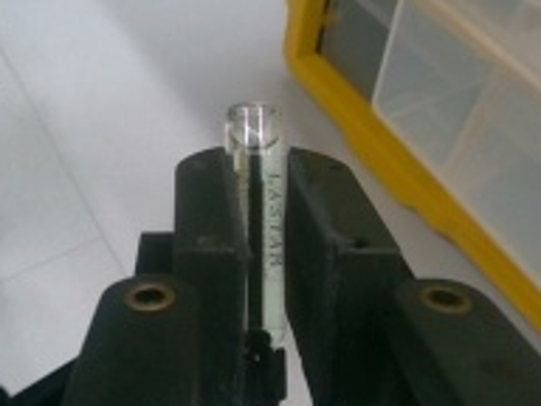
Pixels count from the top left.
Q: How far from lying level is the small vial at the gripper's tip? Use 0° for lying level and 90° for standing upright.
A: 41°
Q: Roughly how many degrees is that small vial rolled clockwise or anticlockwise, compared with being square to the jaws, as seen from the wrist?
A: Anticlockwise by 5°
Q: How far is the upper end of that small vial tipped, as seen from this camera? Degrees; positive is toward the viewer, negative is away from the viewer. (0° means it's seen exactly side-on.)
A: 8
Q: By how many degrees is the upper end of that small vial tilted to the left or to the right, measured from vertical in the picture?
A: Left by 4°
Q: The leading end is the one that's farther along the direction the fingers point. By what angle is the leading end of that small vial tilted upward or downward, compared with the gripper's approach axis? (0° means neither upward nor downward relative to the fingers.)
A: Up by 75°
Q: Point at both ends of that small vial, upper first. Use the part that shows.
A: column 253, row 102 and column 272, row 348
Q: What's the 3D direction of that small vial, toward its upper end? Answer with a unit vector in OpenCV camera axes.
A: x=-0.07, y=-0.99, z=-0.10
